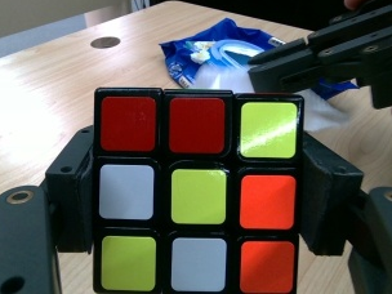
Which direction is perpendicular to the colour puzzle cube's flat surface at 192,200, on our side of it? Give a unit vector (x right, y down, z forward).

[0.08, 0.09, -0.99]

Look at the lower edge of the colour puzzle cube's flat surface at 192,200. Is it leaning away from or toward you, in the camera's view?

Away

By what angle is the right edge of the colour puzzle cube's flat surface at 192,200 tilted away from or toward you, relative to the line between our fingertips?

3 degrees toward

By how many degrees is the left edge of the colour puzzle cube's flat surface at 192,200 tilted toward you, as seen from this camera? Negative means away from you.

4

